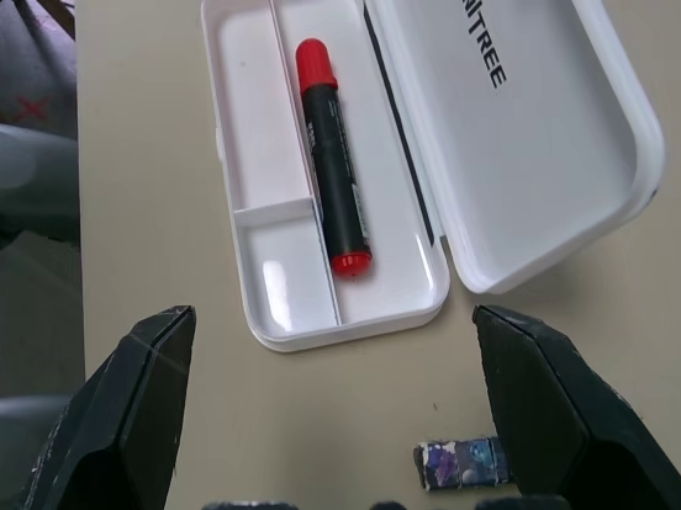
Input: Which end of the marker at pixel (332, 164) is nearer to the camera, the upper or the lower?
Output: Lower.
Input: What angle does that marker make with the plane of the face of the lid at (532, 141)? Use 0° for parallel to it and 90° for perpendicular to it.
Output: 0 degrees.
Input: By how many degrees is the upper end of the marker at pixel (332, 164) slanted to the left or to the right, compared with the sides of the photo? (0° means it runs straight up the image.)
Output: Left by 10 degrees.
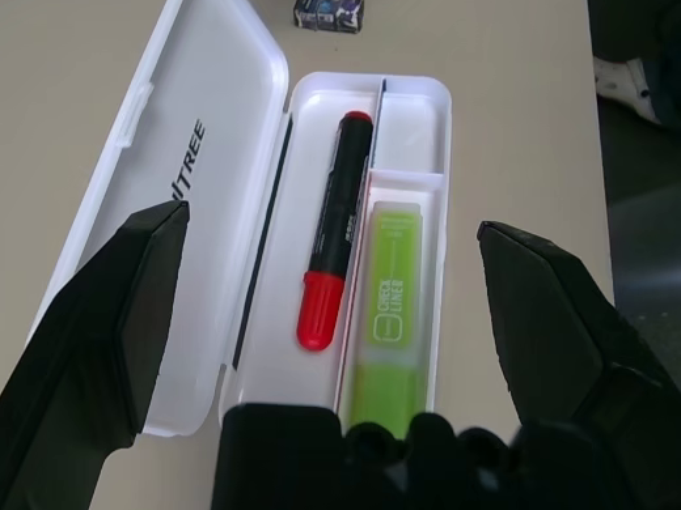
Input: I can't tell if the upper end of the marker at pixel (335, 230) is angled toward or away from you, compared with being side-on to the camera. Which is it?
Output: Away.
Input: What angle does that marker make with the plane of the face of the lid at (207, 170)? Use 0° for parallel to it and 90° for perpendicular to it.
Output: 1 degree.
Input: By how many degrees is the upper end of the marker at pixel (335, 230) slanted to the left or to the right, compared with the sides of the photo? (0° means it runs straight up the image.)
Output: Right by 11 degrees.
